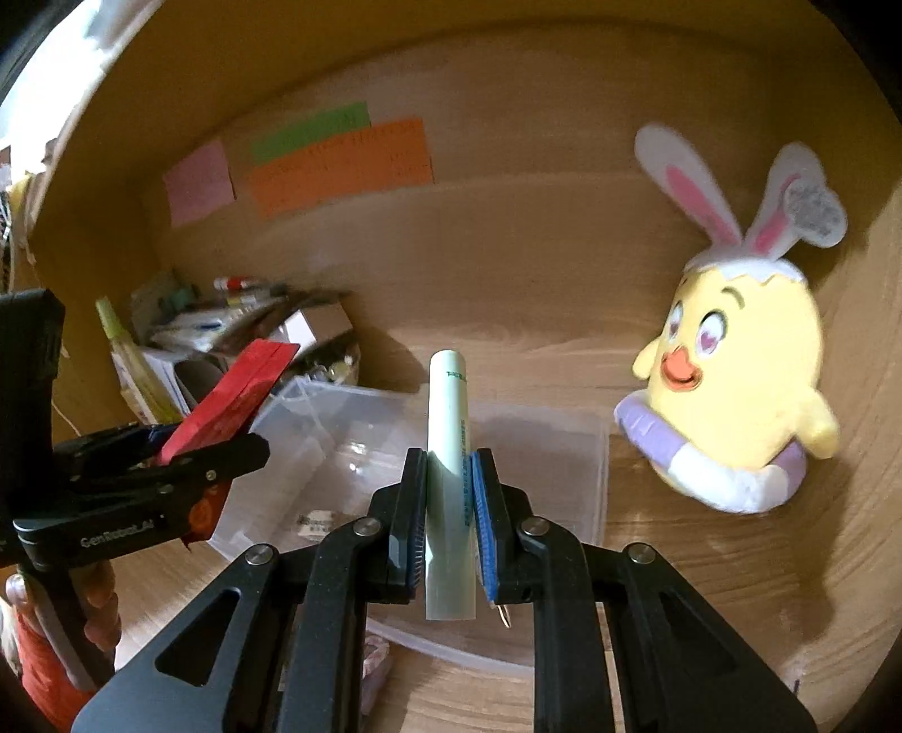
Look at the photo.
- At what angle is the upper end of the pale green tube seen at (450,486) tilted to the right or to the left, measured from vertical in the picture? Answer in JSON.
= {"direction": "left", "degrees": 1}
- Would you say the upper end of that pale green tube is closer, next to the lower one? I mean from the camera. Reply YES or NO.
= NO
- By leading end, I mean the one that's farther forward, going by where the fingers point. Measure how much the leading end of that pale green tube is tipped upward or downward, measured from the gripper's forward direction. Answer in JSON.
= {"direction": "up", "degrees": 42}
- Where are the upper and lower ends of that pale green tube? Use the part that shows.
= (448,349) and (451,621)
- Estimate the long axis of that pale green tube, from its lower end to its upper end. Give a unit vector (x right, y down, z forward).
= (-0.01, -0.82, 0.57)
